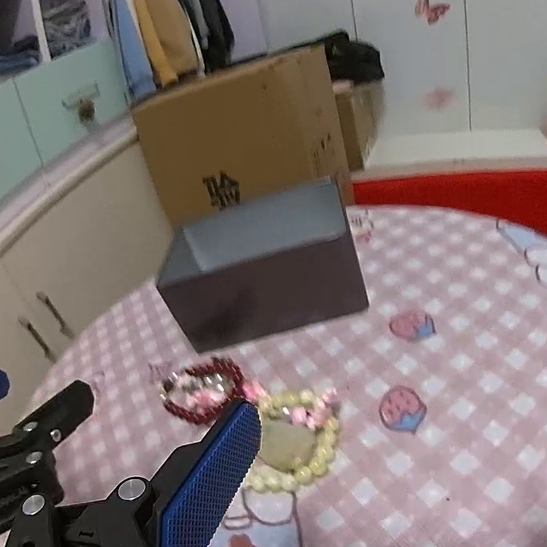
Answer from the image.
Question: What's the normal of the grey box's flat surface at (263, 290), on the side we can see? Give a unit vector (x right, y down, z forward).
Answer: (-0.04, 0.58, -0.82)

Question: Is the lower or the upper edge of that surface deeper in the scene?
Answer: the lower edge

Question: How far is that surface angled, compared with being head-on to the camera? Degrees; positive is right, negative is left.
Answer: -4

